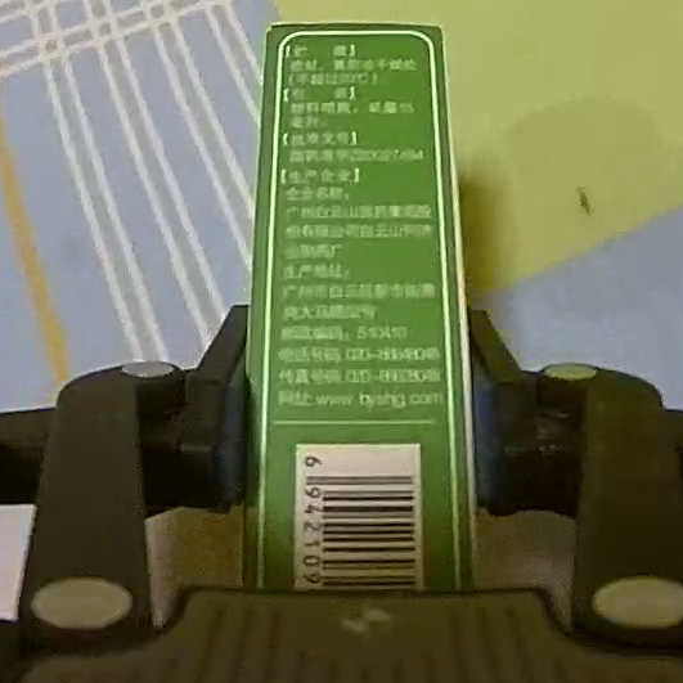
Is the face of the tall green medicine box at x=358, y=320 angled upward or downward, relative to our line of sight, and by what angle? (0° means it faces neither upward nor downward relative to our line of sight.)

Upward by 22 degrees.

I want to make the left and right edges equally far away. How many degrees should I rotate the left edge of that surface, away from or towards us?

Turn it towards us by 1 degree.

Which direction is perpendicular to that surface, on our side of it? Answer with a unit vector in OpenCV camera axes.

(-0.03, -0.35, -0.93)

